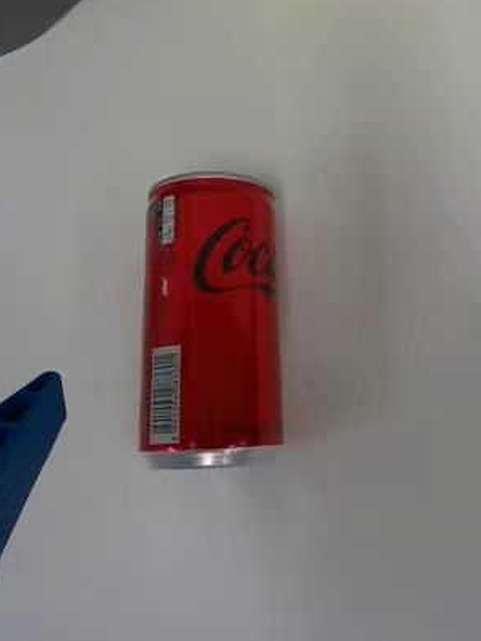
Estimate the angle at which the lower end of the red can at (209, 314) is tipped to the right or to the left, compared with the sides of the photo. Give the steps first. Ends: lower (211, 464); upper (208, 173)
Result: To the right by 1 degree.
